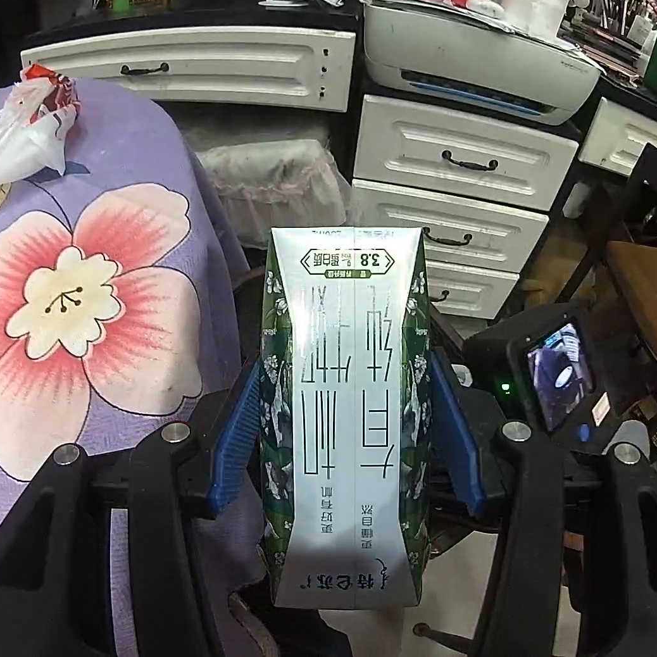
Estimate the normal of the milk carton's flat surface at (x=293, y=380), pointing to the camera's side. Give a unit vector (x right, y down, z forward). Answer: x=-0.05, y=-0.10, z=-0.99
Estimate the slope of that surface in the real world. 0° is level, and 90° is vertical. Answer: 31 degrees
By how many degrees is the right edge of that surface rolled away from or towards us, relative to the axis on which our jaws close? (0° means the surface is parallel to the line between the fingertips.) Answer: towards by 1 degree
